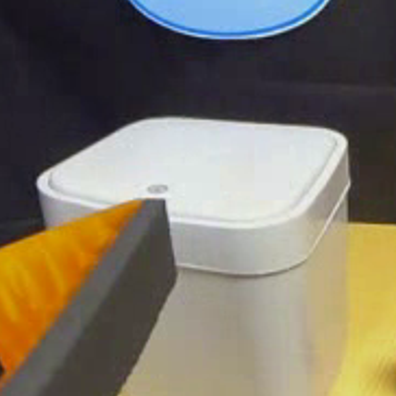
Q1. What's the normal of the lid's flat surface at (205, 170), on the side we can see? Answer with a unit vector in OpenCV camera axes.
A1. (-0.08, -0.88, -0.46)

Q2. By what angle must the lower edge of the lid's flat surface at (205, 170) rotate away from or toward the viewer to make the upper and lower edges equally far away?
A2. turn it 65° away from the viewer

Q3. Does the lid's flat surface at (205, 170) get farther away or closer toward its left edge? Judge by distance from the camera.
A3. farther away

